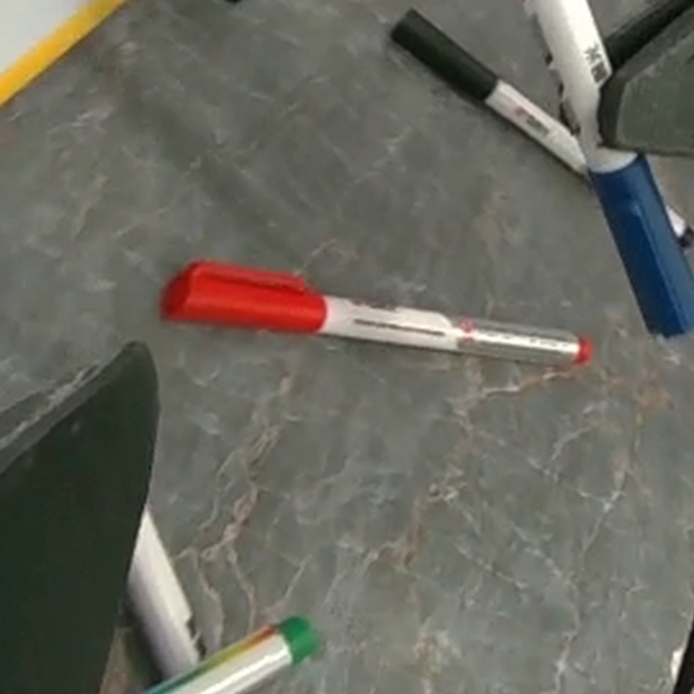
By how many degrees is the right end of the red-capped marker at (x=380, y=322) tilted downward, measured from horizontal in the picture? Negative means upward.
9
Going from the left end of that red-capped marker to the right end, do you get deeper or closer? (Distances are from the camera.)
Deeper
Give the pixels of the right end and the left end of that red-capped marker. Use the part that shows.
(x=591, y=357) and (x=165, y=286)
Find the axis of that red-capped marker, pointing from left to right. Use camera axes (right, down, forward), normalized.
(0.81, 0.12, 0.57)
